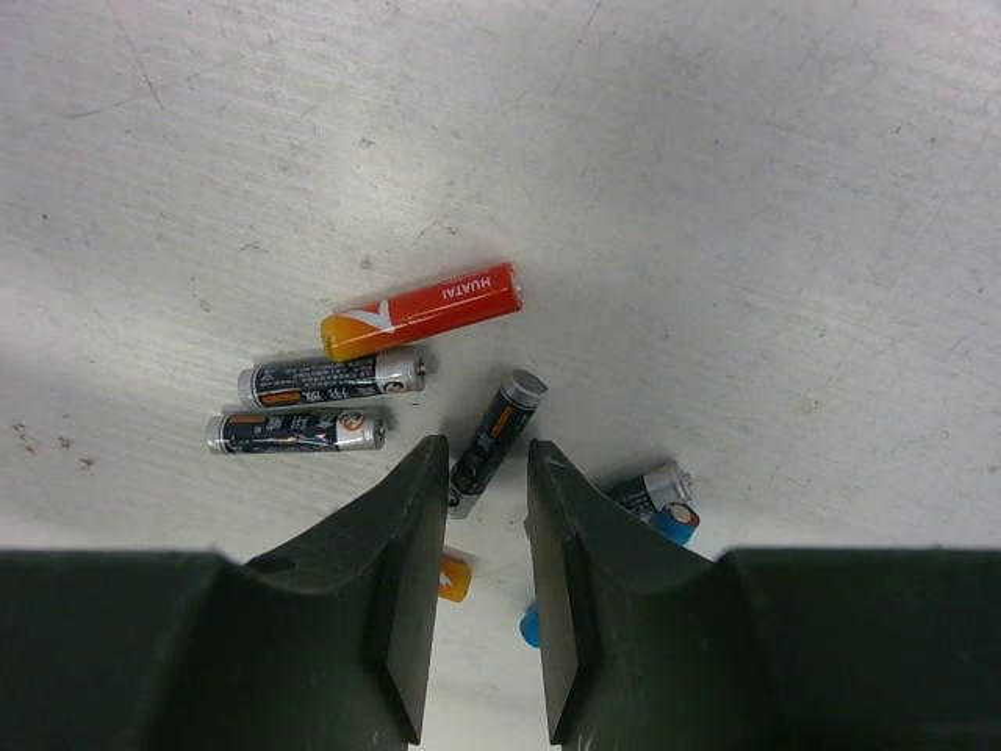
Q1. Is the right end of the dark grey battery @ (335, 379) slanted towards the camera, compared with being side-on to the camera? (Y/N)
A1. Y

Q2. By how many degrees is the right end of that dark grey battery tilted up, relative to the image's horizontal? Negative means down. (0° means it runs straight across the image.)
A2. 7

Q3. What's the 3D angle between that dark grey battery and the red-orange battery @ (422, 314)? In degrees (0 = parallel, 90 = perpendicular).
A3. 9°

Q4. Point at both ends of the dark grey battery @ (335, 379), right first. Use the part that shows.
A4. (425, 369) and (238, 391)

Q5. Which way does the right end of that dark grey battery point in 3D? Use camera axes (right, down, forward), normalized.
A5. (0.98, -0.11, -0.15)

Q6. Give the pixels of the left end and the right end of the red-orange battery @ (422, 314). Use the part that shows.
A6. (323, 343) and (518, 285)

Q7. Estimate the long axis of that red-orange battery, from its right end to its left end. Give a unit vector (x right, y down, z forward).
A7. (-0.95, 0.25, 0.20)

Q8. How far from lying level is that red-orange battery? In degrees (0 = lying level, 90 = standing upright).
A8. 1°

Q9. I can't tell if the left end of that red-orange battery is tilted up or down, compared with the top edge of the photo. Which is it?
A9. Down

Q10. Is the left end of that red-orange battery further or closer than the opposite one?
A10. Further

